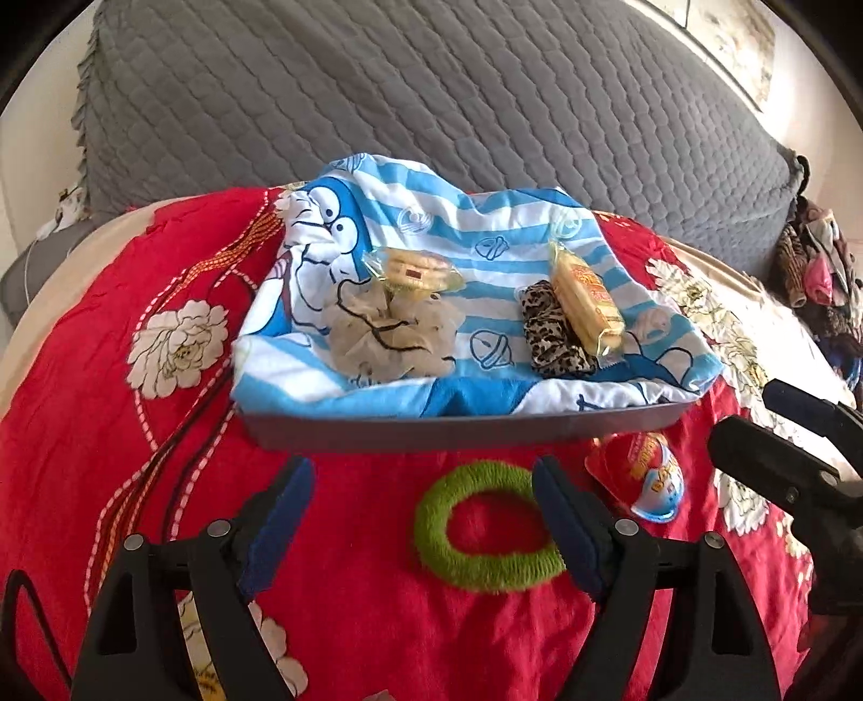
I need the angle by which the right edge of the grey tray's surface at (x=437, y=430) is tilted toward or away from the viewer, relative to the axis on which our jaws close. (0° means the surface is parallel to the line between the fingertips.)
Away from the viewer by 5°.
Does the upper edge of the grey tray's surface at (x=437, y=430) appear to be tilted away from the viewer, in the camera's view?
No.
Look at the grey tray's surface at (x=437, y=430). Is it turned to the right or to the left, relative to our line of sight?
To the right.
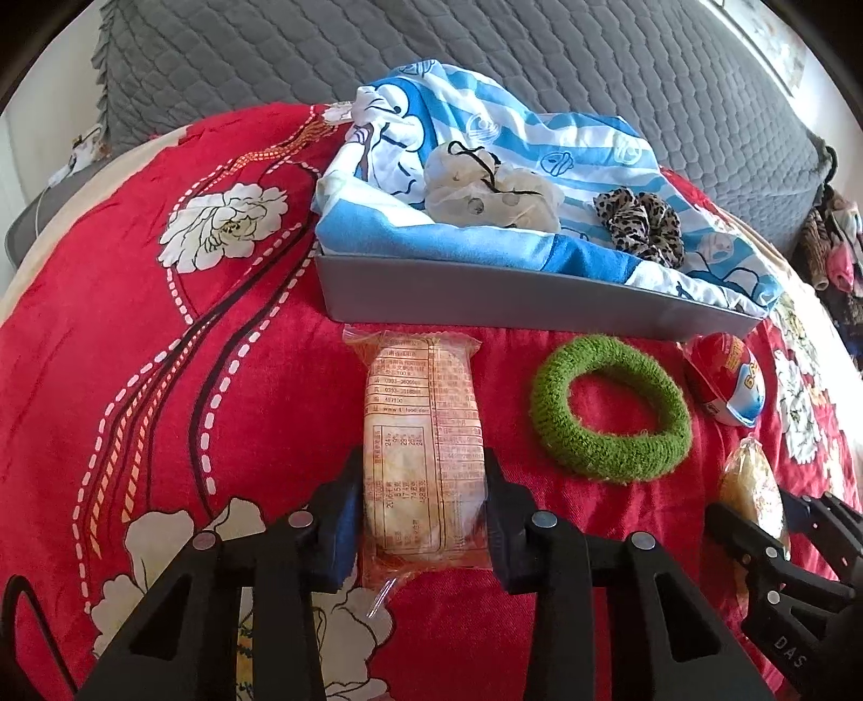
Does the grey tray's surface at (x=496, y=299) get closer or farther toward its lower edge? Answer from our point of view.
Farther.
